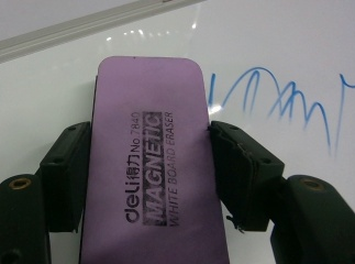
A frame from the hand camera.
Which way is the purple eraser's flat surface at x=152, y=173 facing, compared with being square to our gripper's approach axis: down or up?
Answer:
Up
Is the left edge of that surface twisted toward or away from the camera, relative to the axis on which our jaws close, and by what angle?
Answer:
2 deg toward the camera
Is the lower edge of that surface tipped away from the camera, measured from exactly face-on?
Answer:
No
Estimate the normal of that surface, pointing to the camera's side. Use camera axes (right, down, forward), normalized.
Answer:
x=0.21, y=-0.44, z=-0.87
